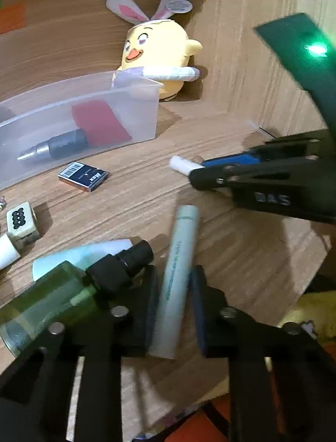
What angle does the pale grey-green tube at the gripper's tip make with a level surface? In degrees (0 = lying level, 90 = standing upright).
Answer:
1 degree
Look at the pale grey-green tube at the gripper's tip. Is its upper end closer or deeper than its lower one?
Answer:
deeper
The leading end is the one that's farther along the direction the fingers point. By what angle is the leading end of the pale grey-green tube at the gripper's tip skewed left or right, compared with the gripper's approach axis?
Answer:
right by 11 degrees
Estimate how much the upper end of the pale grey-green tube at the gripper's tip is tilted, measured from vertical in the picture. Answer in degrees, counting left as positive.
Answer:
-11
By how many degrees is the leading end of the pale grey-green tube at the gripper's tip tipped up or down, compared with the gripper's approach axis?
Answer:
up by 32 degrees
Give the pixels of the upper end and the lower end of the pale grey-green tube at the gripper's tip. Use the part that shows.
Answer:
188,205 and 160,357
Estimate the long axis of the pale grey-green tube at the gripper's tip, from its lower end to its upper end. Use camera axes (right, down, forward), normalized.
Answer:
(0.18, -0.73, 0.66)
